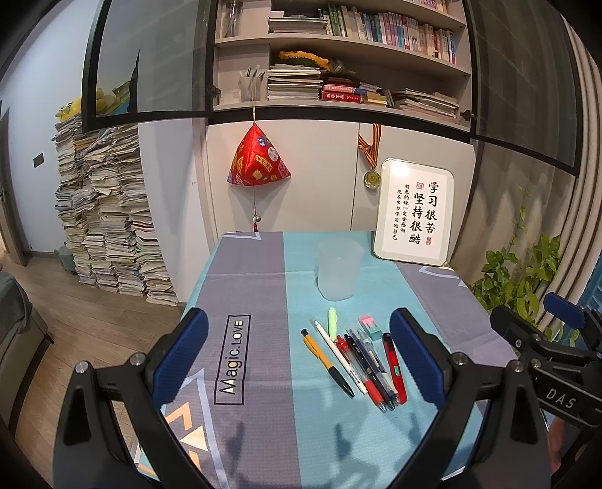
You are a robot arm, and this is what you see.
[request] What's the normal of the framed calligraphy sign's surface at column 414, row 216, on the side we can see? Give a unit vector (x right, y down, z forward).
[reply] (-0.24, 0.06, -0.97)
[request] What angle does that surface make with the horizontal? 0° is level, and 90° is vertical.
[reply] 65°.
